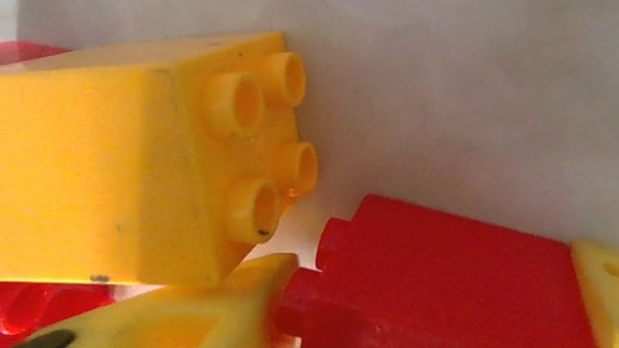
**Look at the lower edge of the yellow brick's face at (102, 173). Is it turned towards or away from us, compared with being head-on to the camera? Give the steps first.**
Normal (right, down, forward): (-0.36, 0.36, -0.86)
Result: away

